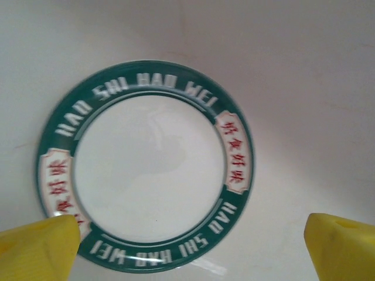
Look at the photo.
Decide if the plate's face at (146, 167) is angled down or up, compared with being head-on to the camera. down
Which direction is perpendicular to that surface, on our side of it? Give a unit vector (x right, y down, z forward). x=0.24, y=0.12, z=-0.96
